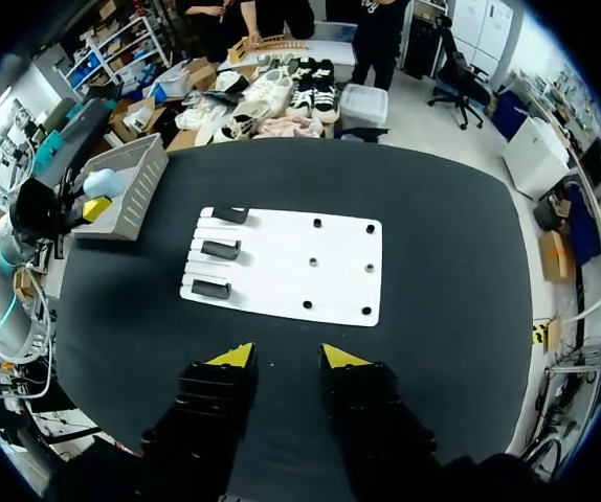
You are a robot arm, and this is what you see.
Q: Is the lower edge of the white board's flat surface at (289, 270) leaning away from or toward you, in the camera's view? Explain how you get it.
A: Normal (right, down, forward): [-0.06, -0.33, -0.94]
Result: Toward me
